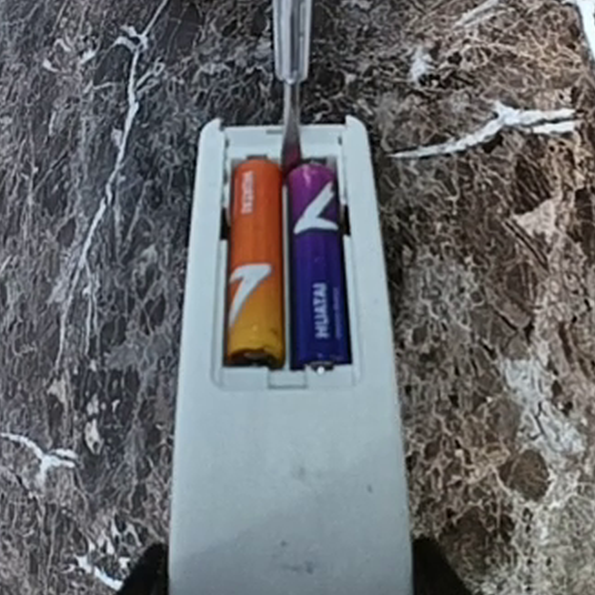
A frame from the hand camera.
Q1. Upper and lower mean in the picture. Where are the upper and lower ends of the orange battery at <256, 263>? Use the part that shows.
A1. <255, 159> and <257, 368>

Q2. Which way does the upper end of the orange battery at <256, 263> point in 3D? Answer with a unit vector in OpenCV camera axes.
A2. x=-0.04, y=-0.87, z=0.49

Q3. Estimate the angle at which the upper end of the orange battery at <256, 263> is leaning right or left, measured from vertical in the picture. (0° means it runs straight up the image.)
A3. 0°

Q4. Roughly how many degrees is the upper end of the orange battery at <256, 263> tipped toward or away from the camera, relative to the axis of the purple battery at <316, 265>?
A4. away from the camera by 1°

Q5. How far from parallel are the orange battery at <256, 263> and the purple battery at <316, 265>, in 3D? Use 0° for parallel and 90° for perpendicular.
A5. 1°

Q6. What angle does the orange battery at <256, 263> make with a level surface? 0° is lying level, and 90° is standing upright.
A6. 15°

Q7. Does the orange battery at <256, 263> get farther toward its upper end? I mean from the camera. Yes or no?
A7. yes

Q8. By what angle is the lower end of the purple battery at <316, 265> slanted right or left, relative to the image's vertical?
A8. right by 4°

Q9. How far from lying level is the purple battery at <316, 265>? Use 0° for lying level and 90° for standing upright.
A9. 14°

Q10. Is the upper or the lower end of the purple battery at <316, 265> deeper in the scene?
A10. the upper end

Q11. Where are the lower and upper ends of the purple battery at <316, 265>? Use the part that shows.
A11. <323, 368> and <309, 162>

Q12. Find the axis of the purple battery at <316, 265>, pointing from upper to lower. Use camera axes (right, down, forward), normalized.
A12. x=0.04, y=0.88, z=-0.48

